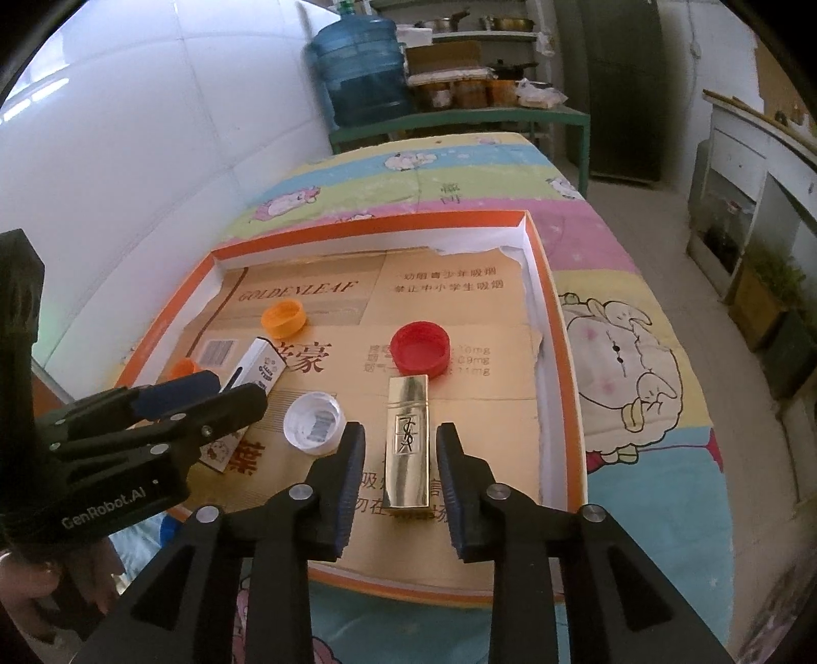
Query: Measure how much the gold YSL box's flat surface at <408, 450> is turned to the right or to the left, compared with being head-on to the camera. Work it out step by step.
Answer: Normal (right, down, forward): x=-0.18, y=-0.65, z=-0.73
Result: 11° to the left
